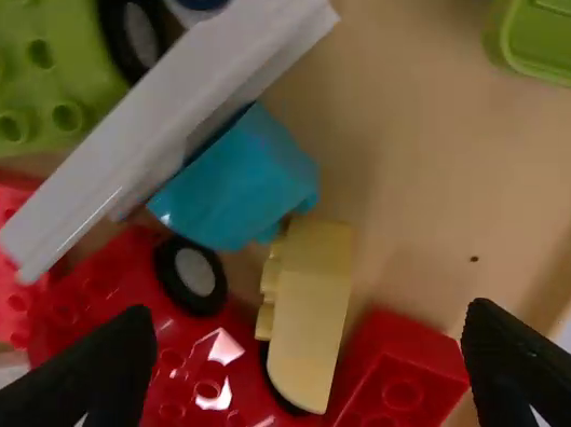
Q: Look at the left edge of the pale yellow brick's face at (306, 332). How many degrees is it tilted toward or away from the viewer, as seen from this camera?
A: 4 degrees away from the viewer.
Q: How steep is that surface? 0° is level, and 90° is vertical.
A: 10 degrees.
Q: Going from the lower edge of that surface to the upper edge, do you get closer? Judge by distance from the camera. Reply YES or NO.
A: YES
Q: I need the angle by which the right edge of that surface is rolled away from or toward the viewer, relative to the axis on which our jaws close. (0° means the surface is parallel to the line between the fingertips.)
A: 3 degrees toward the viewer.
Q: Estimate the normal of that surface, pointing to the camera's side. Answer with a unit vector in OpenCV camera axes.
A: [-0.11, 0.26, -0.96]
